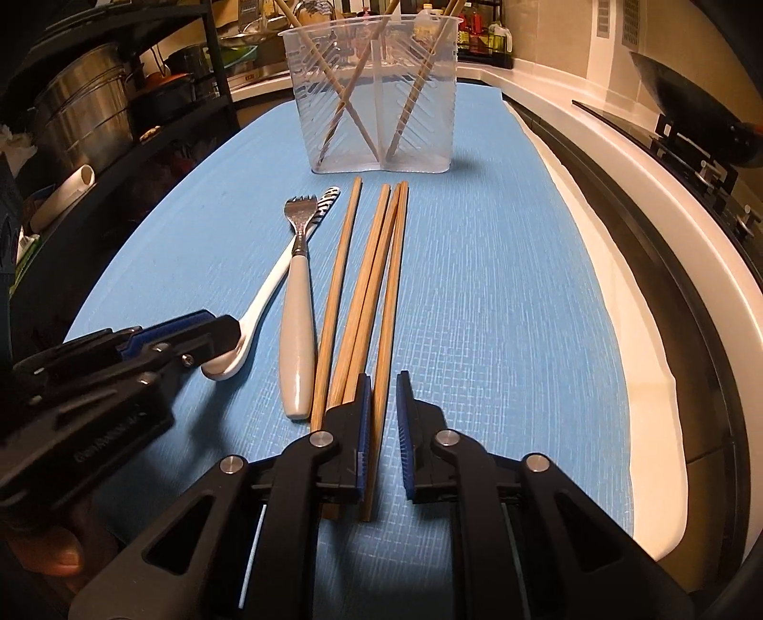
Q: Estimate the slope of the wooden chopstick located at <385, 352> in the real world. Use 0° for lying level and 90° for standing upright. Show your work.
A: Ends: lower <364, 521>; upper <404, 181>
Axis, upper to lower (right, down, forward): (-0.11, 0.79, -0.60)
Up: (-0.06, -0.61, -0.79)
Result: 0 degrees
